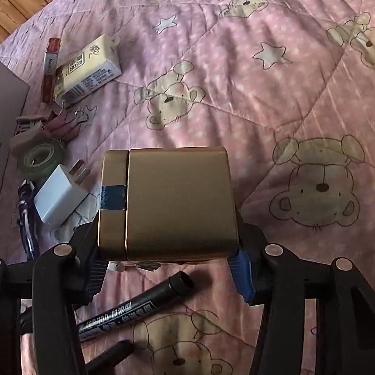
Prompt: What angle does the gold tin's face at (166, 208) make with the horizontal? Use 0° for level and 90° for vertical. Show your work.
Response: Normal (right, down, forward): (0.05, -0.33, -0.94)
Up: (-0.35, -0.26, -0.90)
Result: 23°

